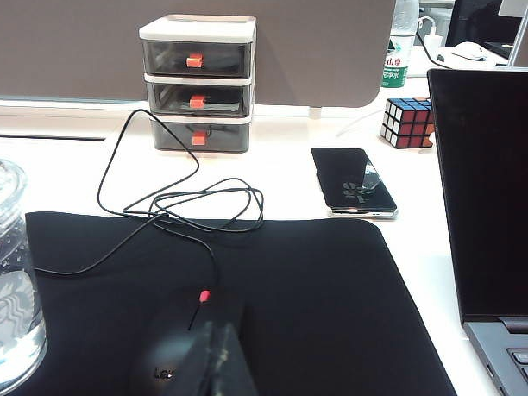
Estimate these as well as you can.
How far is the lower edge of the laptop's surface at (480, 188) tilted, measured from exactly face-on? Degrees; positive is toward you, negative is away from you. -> 13
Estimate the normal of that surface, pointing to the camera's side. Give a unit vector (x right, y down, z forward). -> (-0.07, -0.17, -0.98)
